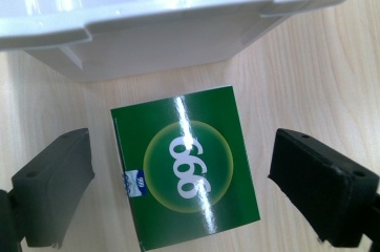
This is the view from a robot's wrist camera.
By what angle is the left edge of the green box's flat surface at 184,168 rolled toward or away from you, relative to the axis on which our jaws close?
4° toward me
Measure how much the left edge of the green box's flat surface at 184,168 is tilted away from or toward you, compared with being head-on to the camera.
11° toward me
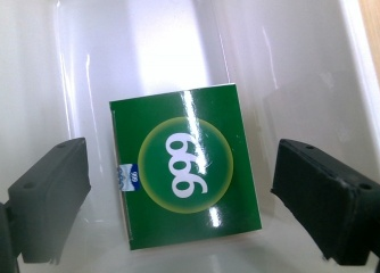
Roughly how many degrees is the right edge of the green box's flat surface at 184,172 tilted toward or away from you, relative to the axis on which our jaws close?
2° toward me
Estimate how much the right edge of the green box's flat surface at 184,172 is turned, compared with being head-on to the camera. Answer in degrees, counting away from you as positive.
5
